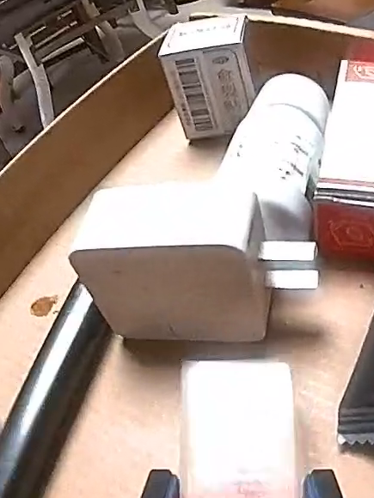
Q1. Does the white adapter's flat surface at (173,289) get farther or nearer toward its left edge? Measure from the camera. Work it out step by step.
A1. Normal (right, down, forward): (-0.18, 0.71, -0.68)
Result: Farther.

